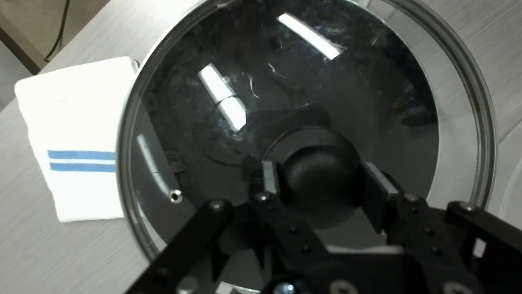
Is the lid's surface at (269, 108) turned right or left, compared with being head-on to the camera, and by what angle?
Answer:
1 deg right
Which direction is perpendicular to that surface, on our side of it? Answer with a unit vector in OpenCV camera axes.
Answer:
x=-0.01, y=0.11, z=-0.99
